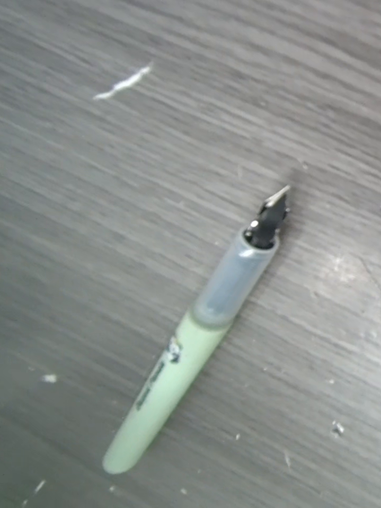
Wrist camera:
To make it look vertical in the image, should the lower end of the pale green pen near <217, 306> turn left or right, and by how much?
Turn it right by 33°.
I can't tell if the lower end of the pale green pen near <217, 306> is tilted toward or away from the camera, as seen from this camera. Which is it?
Away from the camera.
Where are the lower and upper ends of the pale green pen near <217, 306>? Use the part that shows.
<109, 473> and <293, 188>
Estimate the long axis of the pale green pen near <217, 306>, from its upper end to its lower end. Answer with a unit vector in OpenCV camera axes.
(-0.31, 0.66, 0.69)
